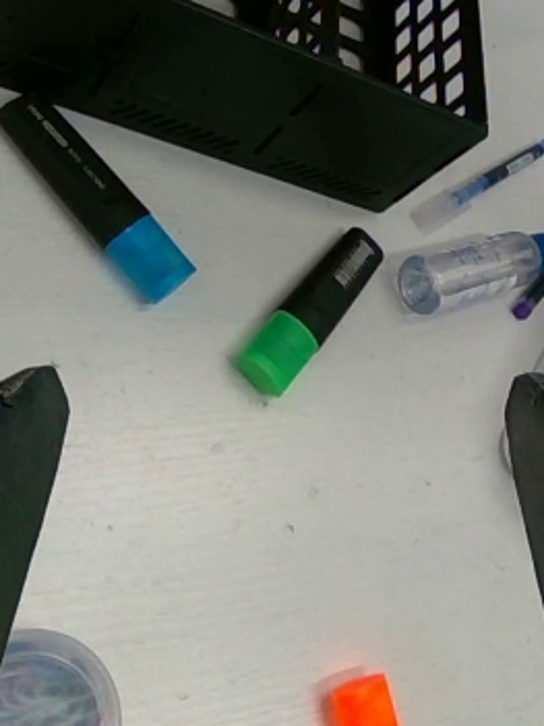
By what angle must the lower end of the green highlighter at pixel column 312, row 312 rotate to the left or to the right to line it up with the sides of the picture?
Turn it 38 degrees right.

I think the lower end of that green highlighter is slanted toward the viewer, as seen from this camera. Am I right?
Yes.

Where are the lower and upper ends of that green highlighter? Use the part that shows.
column 254, row 386 and column 371, row 238

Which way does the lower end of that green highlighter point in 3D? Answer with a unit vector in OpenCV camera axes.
x=-0.52, y=0.66, z=-0.54

